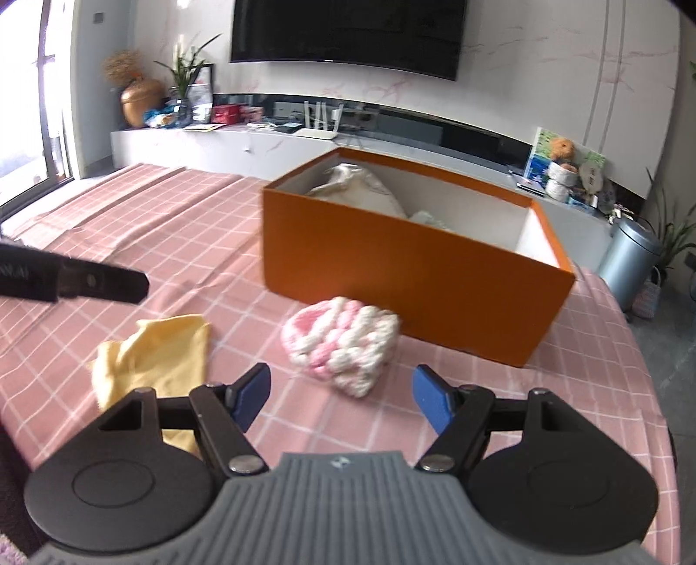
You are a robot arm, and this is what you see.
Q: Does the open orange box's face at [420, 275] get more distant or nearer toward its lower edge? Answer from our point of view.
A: more distant
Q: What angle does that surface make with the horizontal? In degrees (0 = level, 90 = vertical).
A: 90°
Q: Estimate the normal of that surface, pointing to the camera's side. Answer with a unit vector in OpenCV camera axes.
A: (-0.32, 0.54, -0.78)
